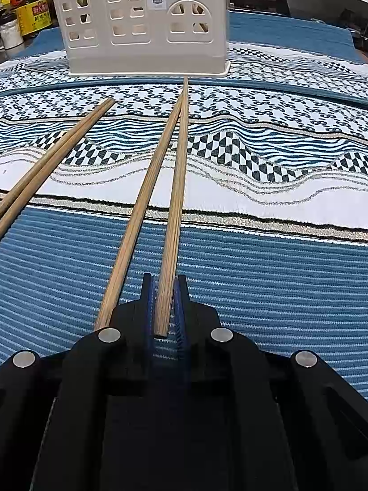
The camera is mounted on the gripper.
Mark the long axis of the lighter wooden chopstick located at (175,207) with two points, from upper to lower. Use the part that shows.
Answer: (188,77) and (160,336)
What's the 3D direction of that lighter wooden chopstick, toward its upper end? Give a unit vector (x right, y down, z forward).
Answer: x=0.07, y=-0.84, z=0.53
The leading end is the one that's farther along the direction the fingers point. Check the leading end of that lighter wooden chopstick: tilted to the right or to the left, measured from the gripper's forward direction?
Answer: right
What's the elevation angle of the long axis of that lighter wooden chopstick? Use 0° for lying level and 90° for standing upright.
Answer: 2°
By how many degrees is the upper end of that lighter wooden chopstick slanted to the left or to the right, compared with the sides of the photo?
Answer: right by 6°
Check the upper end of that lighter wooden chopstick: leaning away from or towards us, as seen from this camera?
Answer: away
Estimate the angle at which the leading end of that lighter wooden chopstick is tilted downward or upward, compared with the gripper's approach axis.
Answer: up by 37°
